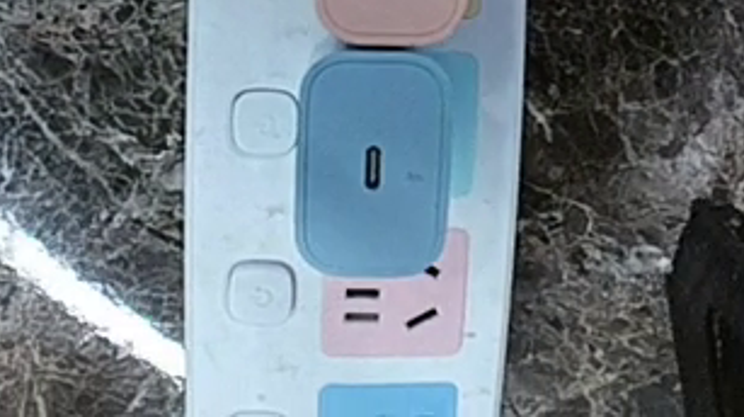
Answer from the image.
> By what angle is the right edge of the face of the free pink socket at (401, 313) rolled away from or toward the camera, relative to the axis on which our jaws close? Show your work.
Normal (right, down, forward): (0.06, 0.27, -0.96)
Line between the fingertips: (1.00, -0.02, 0.05)
Result: Away by 1°
